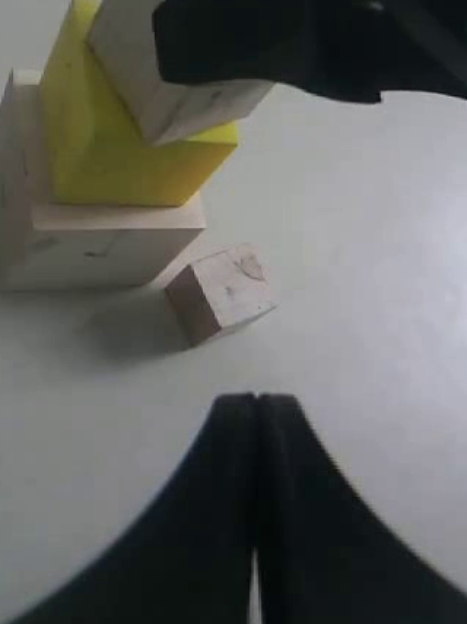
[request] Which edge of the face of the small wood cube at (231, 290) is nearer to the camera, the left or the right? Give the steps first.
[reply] Normal (right, down, forward): x=0.42, y=-0.31, z=-0.85
Result: The left edge.
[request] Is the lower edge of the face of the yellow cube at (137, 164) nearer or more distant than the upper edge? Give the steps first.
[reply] Normal (right, down, forward): x=0.18, y=0.95, z=-0.26
Result: More distant.
